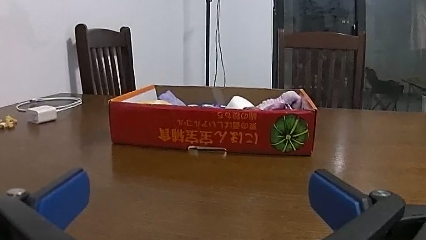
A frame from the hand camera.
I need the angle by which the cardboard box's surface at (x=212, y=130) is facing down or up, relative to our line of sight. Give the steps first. Normal (right, down, forward): (-0.17, 0.26, -0.95)
Result: 17 degrees down
